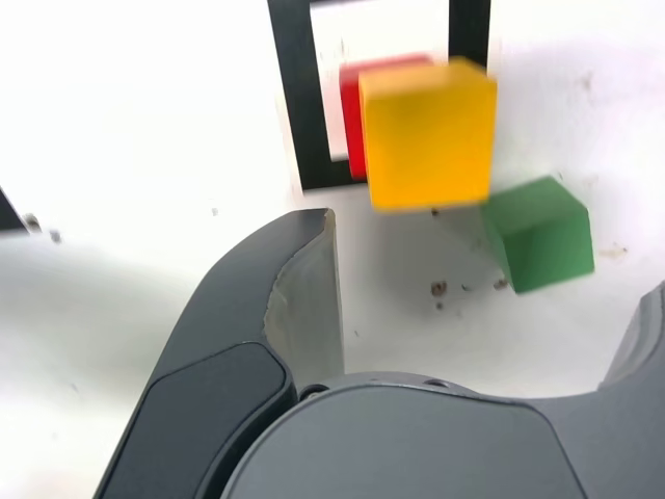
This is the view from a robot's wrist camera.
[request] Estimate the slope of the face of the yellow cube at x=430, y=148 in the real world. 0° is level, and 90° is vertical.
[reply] 5 degrees
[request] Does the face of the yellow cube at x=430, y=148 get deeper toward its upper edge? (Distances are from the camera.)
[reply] Nope
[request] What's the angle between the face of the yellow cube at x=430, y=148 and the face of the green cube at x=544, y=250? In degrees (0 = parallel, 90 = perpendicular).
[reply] 10 degrees
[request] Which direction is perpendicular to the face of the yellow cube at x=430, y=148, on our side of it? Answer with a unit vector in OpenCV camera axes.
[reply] x=-0.02, y=0.60, z=-0.80
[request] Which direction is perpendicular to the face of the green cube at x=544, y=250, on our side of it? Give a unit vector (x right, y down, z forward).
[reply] x=-0.05, y=0.45, z=-0.89
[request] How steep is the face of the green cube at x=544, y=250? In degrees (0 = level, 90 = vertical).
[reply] 6 degrees
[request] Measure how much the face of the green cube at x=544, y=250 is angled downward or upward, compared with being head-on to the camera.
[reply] Downward by 29 degrees
